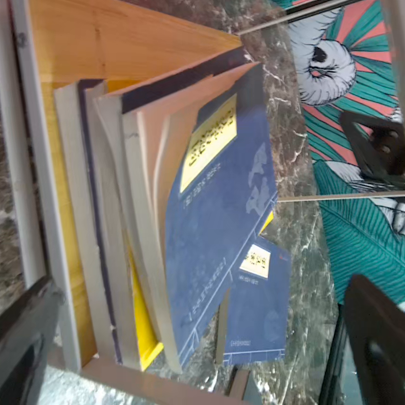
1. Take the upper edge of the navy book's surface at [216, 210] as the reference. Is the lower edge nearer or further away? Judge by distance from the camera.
further away
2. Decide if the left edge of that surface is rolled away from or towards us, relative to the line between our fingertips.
towards us
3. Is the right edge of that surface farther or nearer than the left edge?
farther
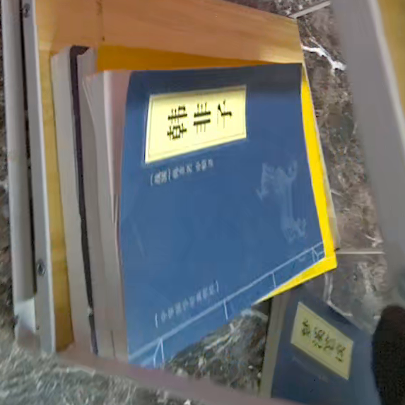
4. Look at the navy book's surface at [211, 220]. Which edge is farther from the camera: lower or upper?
the lower edge
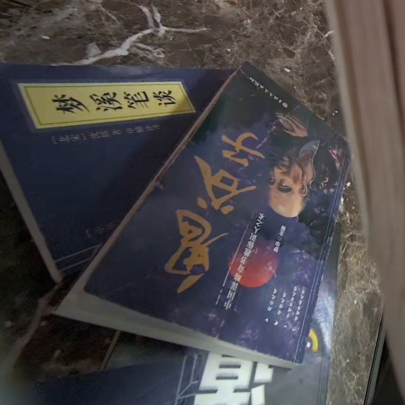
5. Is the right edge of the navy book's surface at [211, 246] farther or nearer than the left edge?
farther
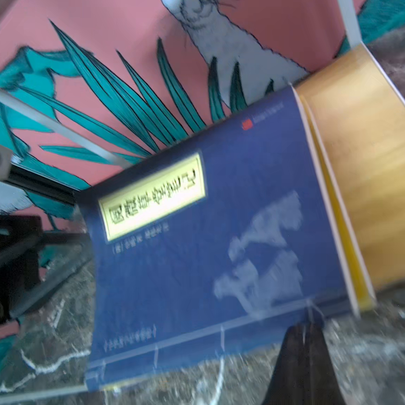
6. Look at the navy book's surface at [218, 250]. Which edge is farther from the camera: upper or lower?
the upper edge
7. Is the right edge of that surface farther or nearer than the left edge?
nearer
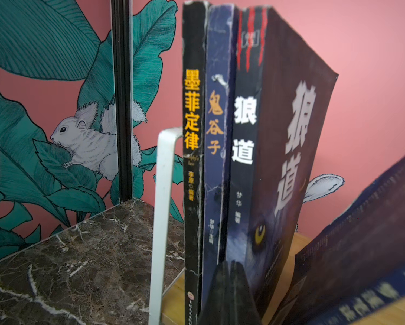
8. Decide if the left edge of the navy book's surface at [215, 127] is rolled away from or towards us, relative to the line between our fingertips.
away from us
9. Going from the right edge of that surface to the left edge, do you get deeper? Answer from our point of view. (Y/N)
Y
